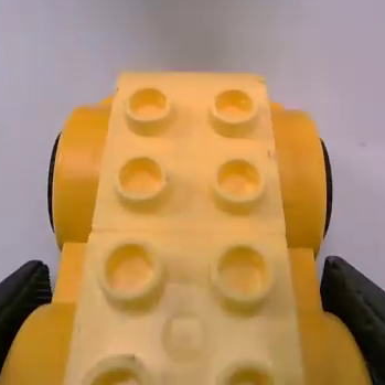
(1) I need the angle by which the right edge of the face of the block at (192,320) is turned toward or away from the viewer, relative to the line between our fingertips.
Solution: 0°.
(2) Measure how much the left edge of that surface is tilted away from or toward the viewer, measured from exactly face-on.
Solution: 0°.
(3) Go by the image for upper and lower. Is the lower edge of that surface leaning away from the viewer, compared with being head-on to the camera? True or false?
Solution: False.
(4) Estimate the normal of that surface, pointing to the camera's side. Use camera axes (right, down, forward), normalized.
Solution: x=0.00, y=-0.45, z=-0.89
